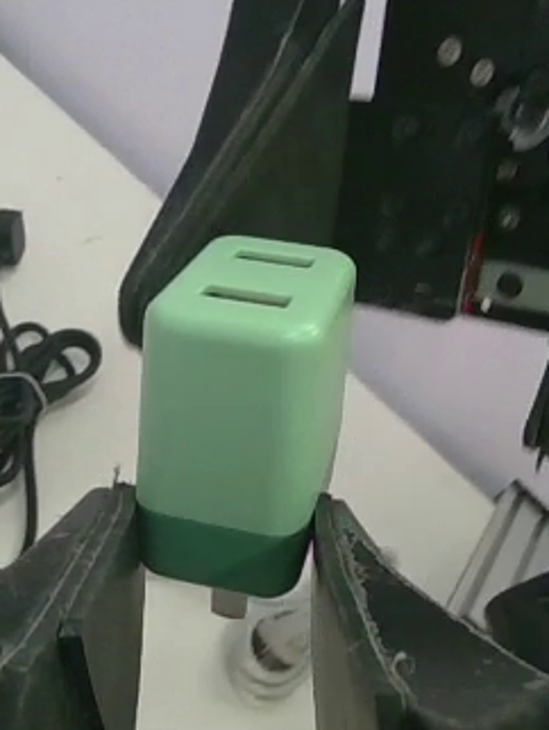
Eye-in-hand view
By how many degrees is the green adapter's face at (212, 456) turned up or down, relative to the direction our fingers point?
Up by 27°.
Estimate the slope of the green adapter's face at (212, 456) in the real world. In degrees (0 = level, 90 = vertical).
79°.
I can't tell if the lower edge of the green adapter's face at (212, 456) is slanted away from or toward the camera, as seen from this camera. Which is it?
Away from the camera.
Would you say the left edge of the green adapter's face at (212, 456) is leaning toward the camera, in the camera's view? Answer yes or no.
No.
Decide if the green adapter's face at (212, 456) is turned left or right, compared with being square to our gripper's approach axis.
Left.
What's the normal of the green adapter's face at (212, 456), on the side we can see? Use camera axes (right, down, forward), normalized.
(-0.20, 0.34, -0.92)
